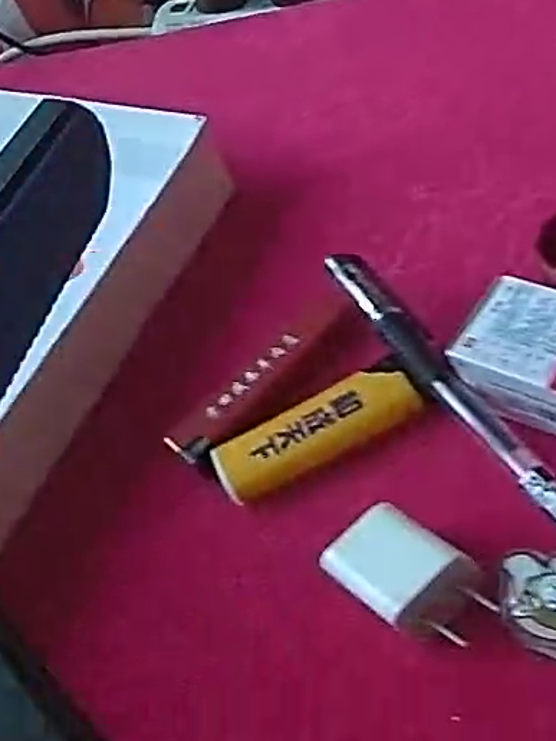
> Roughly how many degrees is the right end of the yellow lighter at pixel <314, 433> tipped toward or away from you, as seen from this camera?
4 degrees toward
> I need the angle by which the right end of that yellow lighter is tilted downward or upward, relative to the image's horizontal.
30 degrees up
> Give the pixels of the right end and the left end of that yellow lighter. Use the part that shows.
<407, 377> and <220, 484>
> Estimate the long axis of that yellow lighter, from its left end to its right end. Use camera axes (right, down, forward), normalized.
(0.85, -0.52, -0.07)
